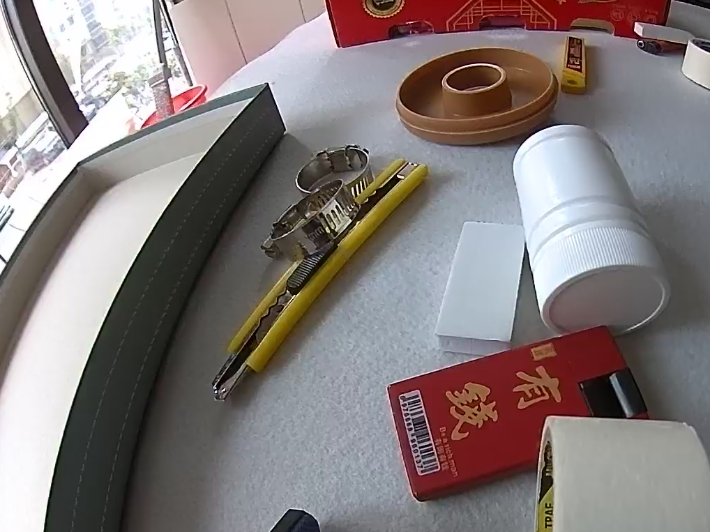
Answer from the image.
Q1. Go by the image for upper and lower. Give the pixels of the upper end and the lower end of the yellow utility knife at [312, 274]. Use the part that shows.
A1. [423, 163] and [215, 398]

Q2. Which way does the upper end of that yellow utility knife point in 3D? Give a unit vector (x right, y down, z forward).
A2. x=0.62, y=-0.69, z=0.37

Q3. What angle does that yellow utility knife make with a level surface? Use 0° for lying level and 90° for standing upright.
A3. 1°

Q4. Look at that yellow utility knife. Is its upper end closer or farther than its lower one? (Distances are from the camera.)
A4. Farther

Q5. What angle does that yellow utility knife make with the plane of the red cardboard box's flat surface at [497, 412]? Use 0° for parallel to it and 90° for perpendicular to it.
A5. 1°

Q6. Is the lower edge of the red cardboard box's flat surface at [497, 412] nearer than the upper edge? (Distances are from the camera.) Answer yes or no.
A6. Yes

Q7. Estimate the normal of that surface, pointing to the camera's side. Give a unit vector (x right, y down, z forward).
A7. x=-0.28, y=-0.63, z=-0.73

